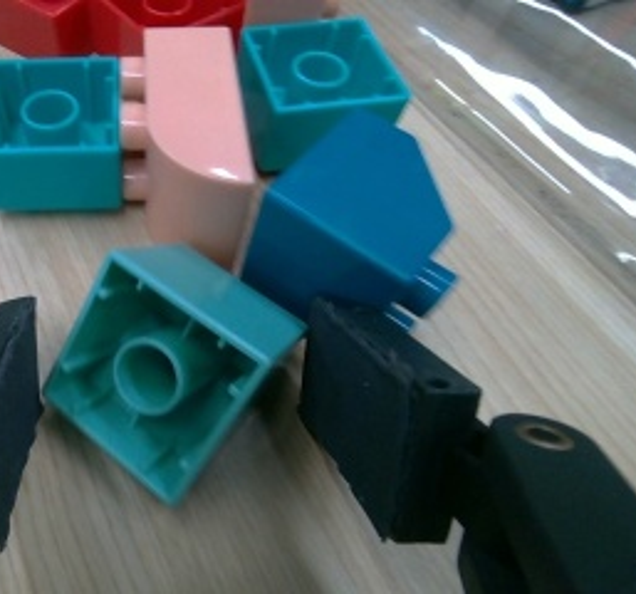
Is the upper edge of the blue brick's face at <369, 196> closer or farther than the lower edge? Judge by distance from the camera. Farther
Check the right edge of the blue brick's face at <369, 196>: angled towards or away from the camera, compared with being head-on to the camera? Away
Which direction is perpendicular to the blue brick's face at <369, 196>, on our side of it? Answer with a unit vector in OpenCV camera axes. x=0.28, y=-0.49, z=-0.83
